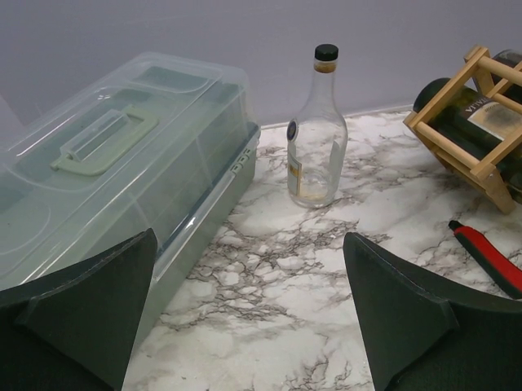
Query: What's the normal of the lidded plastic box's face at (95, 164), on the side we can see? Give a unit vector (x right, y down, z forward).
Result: x=-0.03, y=-0.66, z=-0.75
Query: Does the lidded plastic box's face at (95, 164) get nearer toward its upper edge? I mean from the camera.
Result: no
